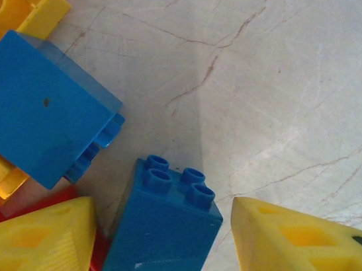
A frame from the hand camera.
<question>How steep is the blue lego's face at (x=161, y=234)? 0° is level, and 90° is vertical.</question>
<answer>3 degrees.</answer>
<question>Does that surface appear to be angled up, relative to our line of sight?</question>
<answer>No.</answer>
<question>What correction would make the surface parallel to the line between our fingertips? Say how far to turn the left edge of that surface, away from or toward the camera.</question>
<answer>Turn it away from the camera by 5 degrees.</answer>
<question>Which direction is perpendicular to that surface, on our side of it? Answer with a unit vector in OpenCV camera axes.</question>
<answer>x=0.17, y=0.22, z=-0.96</answer>
